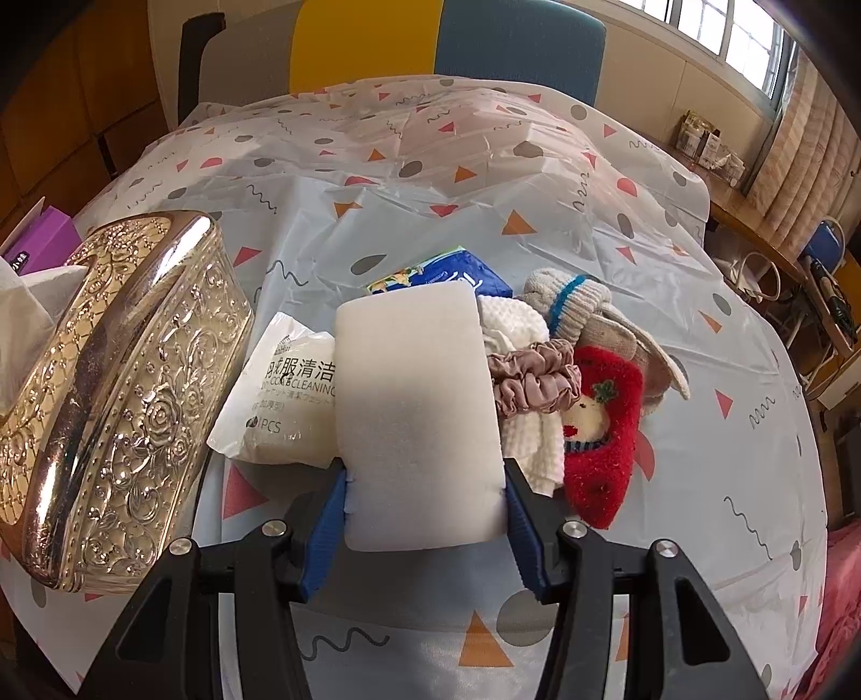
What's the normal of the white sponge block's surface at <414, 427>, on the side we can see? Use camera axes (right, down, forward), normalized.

[-0.06, -0.37, -0.93]

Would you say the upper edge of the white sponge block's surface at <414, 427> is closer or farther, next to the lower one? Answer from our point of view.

farther

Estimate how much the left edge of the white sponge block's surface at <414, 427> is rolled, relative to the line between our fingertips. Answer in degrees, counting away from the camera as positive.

5

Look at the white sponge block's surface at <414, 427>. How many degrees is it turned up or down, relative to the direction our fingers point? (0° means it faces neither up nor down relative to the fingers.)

32 degrees up

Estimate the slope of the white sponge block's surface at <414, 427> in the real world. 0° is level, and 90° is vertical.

15 degrees

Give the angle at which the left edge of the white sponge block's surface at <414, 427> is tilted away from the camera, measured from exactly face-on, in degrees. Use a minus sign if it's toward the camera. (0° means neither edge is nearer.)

6

